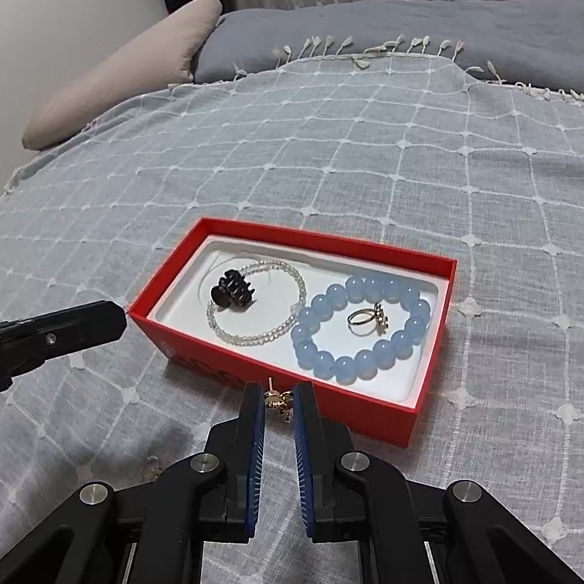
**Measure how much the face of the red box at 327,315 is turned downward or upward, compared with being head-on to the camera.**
32° upward

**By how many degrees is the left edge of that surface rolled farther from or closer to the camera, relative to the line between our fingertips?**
18° farther from the camera

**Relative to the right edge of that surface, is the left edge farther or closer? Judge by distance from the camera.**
farther

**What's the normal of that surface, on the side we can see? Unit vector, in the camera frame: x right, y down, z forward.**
x=-0.28, y=-0.57, z=-0.77

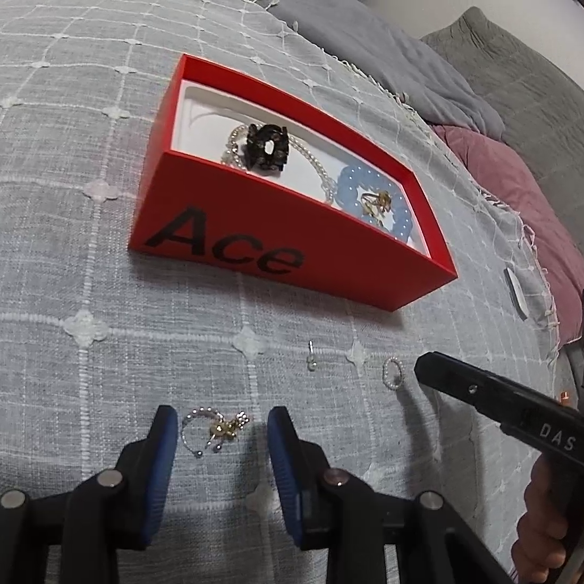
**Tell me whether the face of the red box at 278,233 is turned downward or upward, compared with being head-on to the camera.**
downward

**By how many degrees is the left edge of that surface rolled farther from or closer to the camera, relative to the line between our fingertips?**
1° closer to the camera

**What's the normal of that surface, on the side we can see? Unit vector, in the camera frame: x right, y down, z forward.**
x=0.11, y=0.88, z=-0.46

